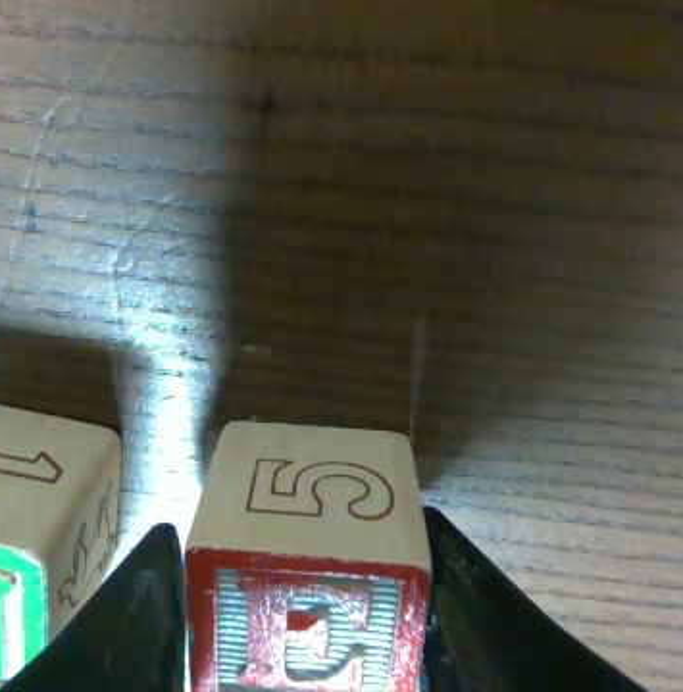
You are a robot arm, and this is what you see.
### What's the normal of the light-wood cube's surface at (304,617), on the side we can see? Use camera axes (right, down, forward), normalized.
[0.02, 0.28, -0.96]

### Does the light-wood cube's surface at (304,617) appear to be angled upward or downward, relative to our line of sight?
Down

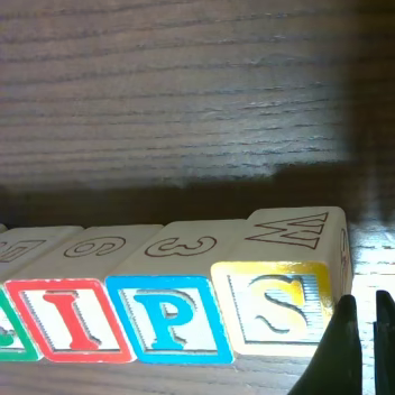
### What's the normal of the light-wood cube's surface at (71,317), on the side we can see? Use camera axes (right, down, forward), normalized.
[-0.46, 0.40, -0.80]

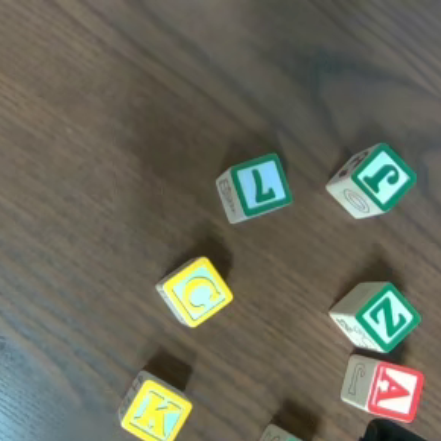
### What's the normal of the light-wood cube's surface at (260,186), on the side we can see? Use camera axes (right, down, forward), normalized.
[0.24, -0.13, -0.96]

